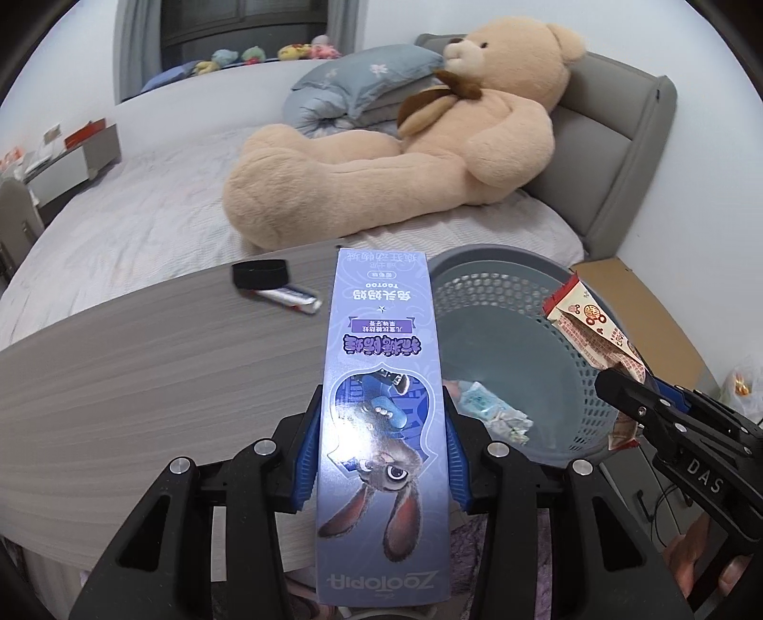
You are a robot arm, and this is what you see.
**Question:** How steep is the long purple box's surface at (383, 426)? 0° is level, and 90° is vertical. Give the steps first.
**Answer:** Normal (right, down, forward): (0.04, -0.58, -0.81)
Up: (0.09, -0.69, -0.72)
Result: 9 degrees

